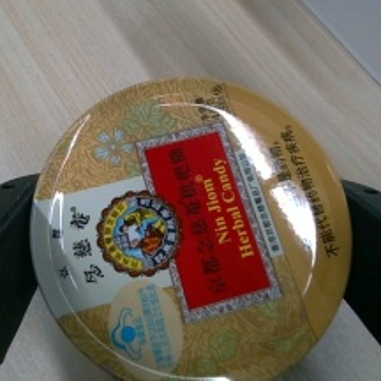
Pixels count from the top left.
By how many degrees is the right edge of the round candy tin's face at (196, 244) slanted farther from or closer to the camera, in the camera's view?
8 degrees farther from the camera
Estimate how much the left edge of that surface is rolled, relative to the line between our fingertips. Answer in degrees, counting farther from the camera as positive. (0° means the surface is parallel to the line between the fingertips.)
0
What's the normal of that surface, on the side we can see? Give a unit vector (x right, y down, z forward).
(0.12, -0.22, -0.97)
